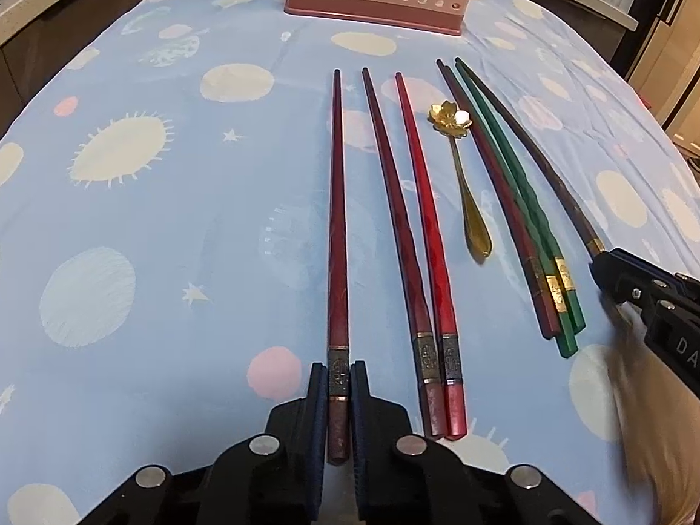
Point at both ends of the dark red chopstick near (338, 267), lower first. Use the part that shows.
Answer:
(339, 465) and (337, 70)
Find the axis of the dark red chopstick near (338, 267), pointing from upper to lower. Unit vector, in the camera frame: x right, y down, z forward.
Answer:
x=0.02, y=0.84, z=-0.55
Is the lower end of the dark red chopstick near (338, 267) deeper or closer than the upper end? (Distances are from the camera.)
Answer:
closer
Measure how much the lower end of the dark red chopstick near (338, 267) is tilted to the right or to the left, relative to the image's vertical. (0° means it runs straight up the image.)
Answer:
0 degrees
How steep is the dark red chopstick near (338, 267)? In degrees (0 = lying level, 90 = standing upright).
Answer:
1 degree
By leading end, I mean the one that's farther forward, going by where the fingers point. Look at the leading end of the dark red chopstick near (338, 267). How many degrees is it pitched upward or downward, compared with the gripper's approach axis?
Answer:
upward by 43 degrees
